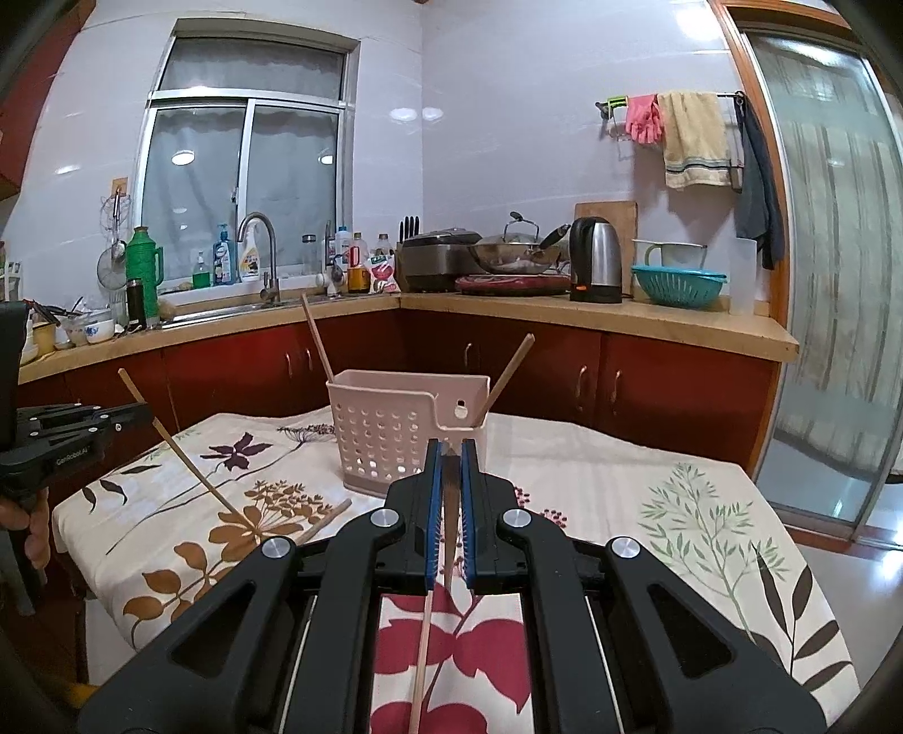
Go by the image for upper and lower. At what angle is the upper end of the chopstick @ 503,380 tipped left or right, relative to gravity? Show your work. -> Ends: upper 532,334; lower 473,426
Axis, lower to upper (right, down, forward): [0.37, -0.73, -0.58]
Up: [-0.02, -0.96, -0.27]
Result: Right by 27°
